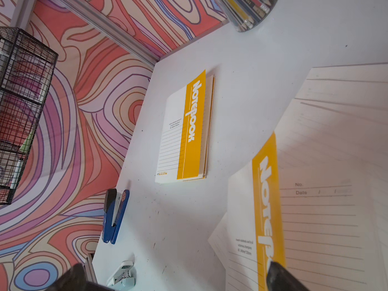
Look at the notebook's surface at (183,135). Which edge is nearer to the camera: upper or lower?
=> The lower edge.
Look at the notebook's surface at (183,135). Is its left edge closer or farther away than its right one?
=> Farther away.
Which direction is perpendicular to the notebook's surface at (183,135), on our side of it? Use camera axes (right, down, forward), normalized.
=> [-0.73, -0.29, -0.62]
